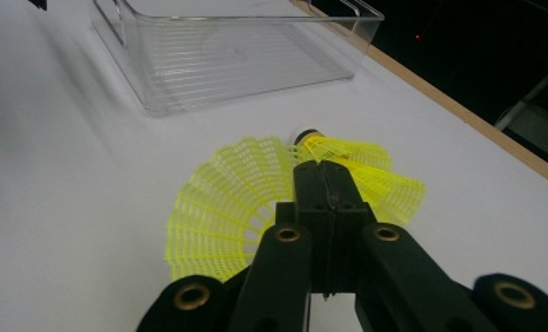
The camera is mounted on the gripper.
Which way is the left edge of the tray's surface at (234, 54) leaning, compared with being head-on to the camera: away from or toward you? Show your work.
Normal (right, down, forward): (0.51, 0.77, -0.38)
Result: toward
